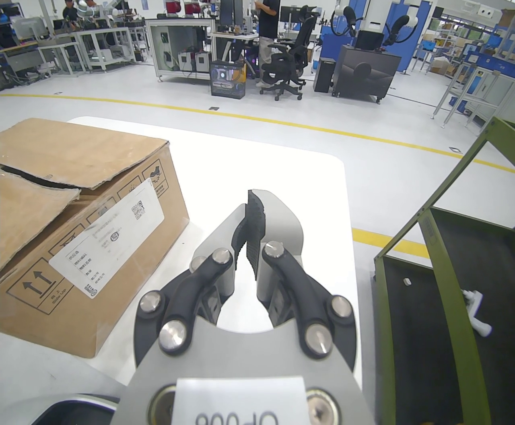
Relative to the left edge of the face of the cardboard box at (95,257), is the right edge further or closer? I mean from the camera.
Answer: further
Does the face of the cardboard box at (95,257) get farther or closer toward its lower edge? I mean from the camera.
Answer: farther
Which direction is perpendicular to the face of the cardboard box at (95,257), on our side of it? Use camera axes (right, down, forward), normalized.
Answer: (0.95, 0.26, -0.17)
